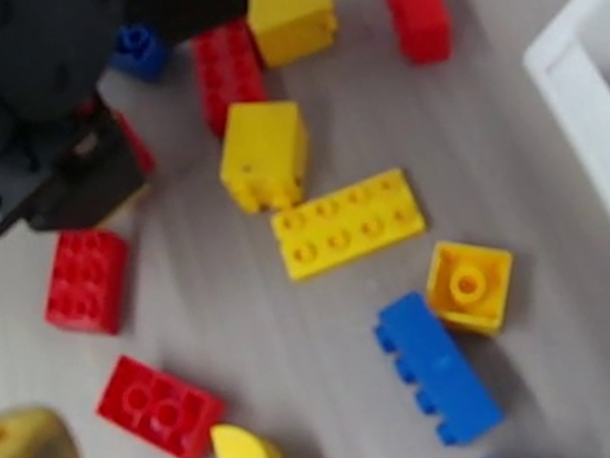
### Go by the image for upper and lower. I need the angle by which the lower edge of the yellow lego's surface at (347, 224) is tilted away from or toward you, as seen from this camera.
Toward me by 19°.

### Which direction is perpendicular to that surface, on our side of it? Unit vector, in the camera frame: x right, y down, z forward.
[-0.17, -0.31, -0.93]

